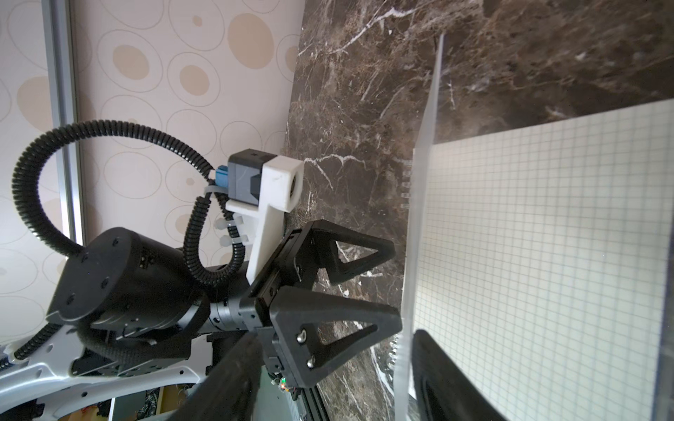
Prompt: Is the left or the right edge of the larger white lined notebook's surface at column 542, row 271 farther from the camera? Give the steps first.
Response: Normal (right, down, forward): [-0.86, -0.06, -0.50]
Result: the left edge

